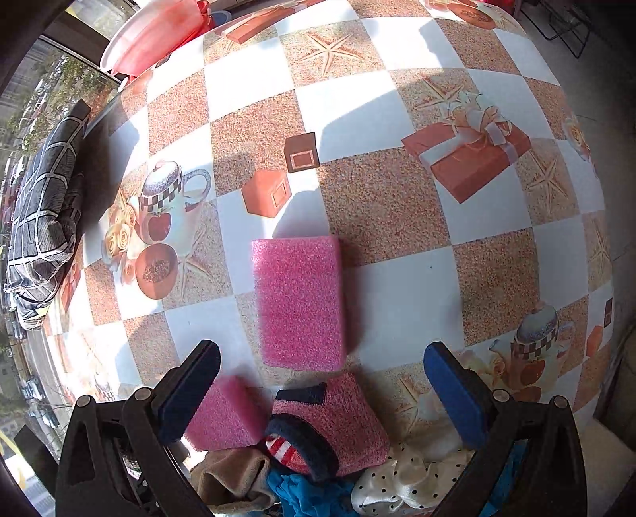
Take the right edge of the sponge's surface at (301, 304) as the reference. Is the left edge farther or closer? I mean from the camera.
Farther.
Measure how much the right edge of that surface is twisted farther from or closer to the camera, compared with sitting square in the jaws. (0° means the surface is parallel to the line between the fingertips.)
7 degrees closer.
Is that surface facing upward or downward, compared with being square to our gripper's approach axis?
Up.
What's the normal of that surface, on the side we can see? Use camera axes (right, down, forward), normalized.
(-0.14, 0.04, -0.99)
